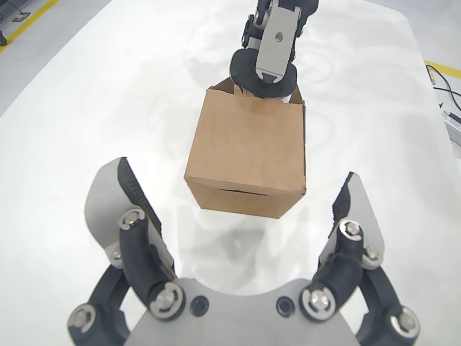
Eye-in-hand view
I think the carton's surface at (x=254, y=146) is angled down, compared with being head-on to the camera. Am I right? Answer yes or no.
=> No
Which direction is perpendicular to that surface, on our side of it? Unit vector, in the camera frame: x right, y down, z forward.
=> (-0.02, -0.41, -0.91)
